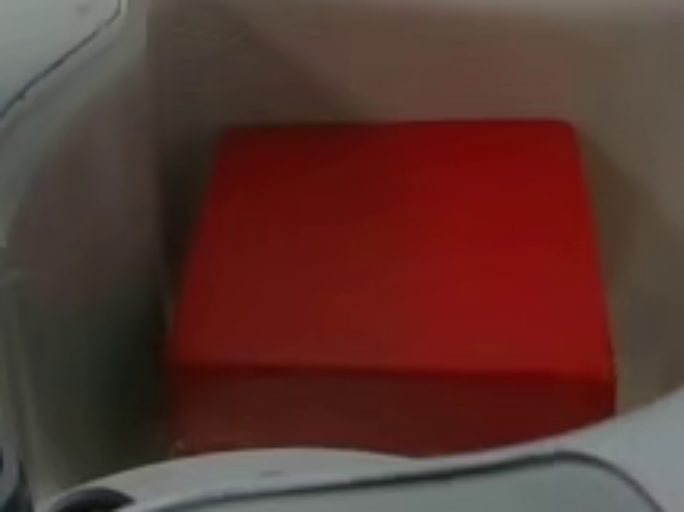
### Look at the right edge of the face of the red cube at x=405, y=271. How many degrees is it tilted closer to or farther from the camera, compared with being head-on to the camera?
closer by 1 deg

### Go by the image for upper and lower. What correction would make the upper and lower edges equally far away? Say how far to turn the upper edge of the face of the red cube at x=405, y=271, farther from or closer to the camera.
turn it closer to the camera by 46 deg

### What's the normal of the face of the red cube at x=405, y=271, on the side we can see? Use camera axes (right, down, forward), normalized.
[-0.04, -0.73, -0.69]

